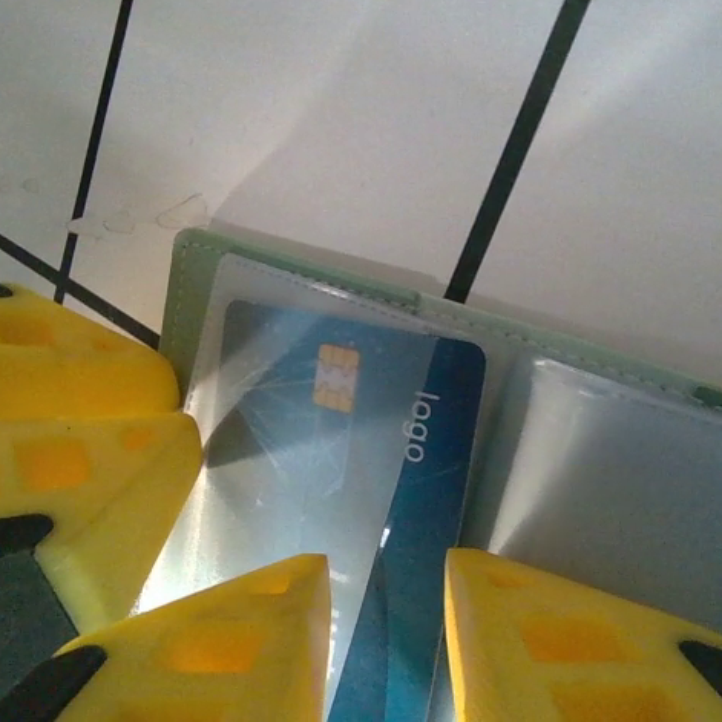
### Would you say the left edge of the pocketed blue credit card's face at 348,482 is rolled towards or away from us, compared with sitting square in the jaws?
Away from us.

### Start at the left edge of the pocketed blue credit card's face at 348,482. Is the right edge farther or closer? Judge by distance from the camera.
Closer.

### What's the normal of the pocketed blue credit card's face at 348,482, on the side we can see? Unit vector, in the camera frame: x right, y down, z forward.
(-0.51, 0.04, -0.86)

